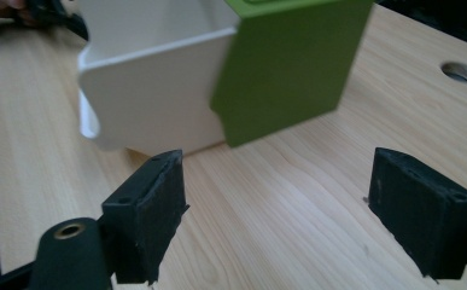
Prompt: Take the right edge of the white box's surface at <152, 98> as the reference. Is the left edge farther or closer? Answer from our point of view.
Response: Closer.

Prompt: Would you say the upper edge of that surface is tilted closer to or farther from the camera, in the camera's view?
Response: Closer.

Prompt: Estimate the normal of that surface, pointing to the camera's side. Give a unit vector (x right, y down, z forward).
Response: x=0.36, y=0.75, z=-0.55

